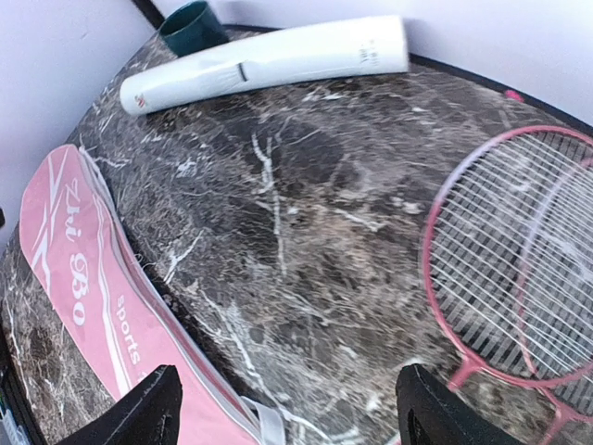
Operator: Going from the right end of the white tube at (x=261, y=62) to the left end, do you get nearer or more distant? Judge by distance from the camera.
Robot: More distant
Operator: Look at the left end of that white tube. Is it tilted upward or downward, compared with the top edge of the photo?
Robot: Downward
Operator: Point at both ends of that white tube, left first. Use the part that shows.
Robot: (x=121, y=103) and (x=406, y=43)
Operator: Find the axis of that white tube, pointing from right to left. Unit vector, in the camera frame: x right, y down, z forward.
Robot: x=-0.94, y=0.00, z=0.34
